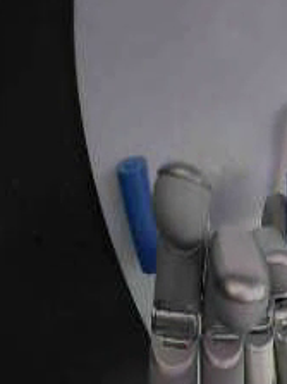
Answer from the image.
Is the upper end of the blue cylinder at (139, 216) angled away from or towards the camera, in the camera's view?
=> towards
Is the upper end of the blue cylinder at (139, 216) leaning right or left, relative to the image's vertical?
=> left
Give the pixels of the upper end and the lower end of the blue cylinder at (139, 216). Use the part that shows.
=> (130, 156) and (152, 273)
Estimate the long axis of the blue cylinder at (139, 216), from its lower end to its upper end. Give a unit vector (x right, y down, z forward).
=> (-0.18, -0.86, -0.48)
